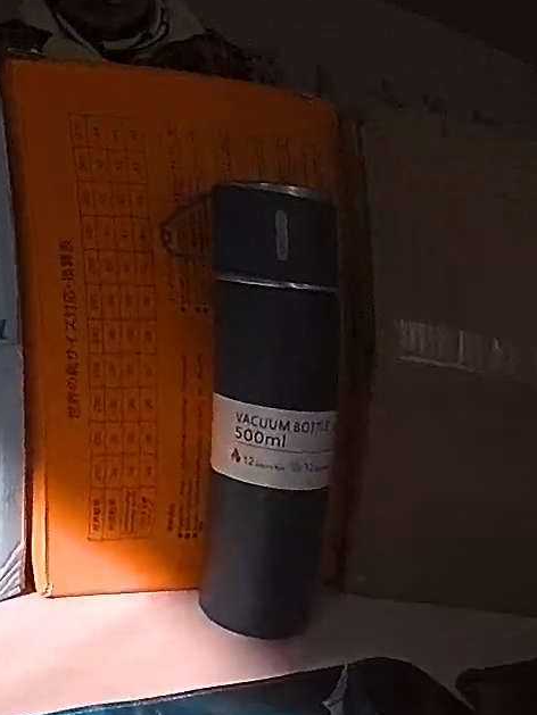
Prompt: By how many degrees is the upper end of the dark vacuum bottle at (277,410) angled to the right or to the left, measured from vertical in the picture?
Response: To the right by 4 degrees.

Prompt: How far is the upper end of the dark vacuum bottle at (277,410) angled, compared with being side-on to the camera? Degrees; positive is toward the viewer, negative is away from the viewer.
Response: 11

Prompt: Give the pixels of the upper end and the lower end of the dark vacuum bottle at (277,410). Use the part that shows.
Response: (278,184) and (250,635)

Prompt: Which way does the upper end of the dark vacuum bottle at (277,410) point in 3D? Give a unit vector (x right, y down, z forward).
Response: x=0.09, y=-0.99, z=-0.12

